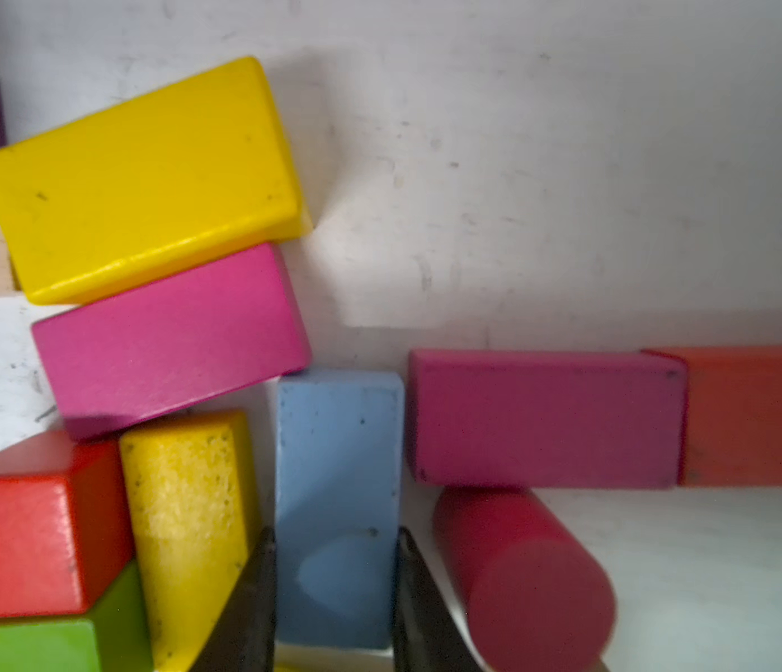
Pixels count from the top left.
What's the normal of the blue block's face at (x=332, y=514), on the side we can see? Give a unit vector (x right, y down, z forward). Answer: x=0.10, y=0.05, z=-0.99
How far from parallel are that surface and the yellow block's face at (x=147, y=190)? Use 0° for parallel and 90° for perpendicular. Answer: 5 deg
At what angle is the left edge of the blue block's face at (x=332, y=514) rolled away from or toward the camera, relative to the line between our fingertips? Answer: 3 deg away from the camera
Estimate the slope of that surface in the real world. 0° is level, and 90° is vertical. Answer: 4 deg
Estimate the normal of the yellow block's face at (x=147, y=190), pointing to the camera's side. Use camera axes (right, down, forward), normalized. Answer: x=0.12, y=0.13, z=-0.98
